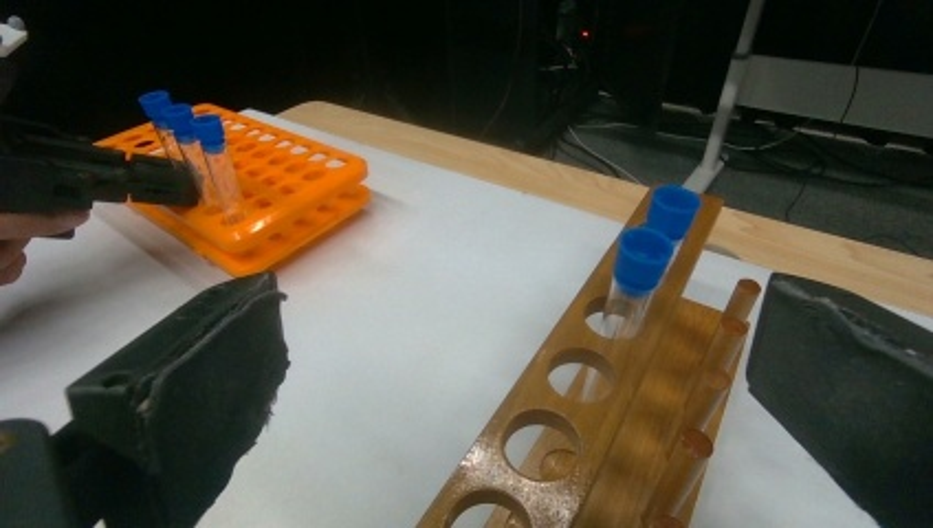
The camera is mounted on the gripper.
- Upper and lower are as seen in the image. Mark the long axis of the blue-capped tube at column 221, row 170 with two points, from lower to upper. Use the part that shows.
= column 237, row 222 and column 204, row 116
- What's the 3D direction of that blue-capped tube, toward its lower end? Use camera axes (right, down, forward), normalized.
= [-0.05, 0.77, 0.64]
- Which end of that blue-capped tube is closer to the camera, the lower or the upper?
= upper
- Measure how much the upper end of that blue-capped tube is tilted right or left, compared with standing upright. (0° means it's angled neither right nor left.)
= right by 5 degrees
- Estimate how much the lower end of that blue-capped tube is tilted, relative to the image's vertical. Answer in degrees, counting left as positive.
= -17
